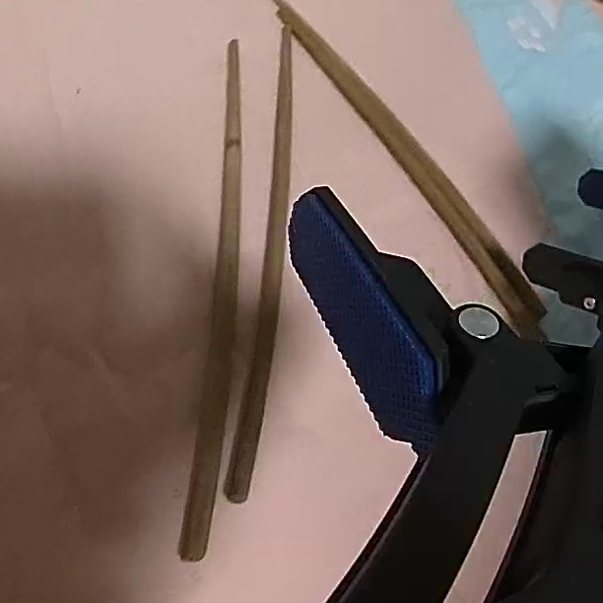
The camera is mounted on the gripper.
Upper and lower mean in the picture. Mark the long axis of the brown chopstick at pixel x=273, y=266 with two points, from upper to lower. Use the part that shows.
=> x=284, y=23 and x=233, y=502
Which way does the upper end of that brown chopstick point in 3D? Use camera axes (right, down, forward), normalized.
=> x=0.04, y=-0.90, z=0.43
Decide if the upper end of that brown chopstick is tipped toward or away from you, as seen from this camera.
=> away from me
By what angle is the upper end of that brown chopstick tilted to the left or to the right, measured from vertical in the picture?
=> 6 deg to the right
